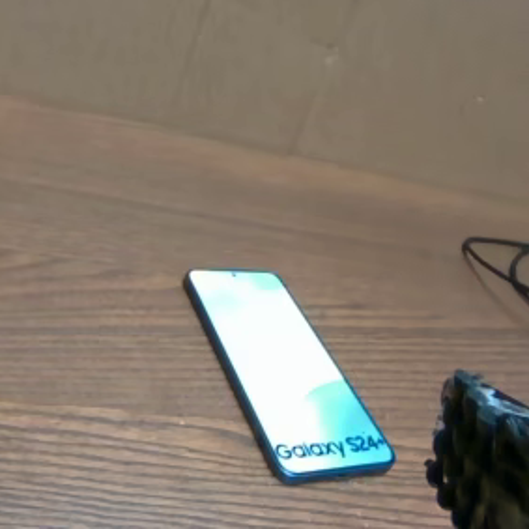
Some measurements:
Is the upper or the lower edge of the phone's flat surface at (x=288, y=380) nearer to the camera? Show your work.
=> Normal (right, down, forward): x=0.35, y=-0.77, z=-0.53
Result: Lower.
